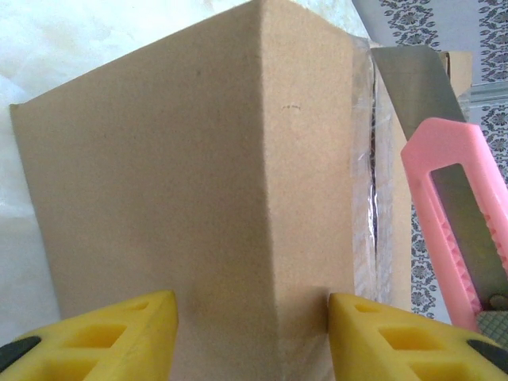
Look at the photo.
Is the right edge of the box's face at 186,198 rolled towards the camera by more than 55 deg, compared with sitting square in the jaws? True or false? False
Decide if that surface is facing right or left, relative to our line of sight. Left
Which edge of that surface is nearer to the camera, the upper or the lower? Upper
